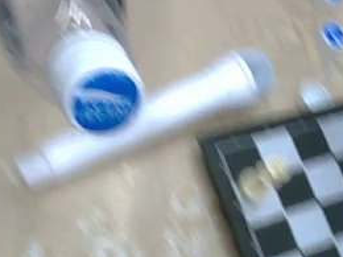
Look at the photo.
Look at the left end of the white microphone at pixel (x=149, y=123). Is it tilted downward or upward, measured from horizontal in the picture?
down
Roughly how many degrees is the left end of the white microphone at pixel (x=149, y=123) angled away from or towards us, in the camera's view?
towards by 19°
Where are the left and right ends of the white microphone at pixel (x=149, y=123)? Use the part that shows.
(x=25, y=182) and (x=272, y=64)
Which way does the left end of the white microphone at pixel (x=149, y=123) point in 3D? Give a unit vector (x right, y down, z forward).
(-0.85, 0.41, -0.33)
